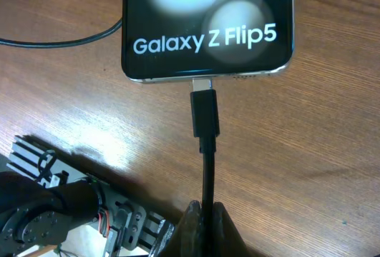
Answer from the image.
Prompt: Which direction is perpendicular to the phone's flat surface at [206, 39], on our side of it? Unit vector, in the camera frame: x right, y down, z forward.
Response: x=-0.28, y=-0.01, z=-0.96

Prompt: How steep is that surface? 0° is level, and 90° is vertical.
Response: 7°

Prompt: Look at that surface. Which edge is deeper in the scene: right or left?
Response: left

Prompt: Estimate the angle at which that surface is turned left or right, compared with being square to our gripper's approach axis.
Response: left by 12°

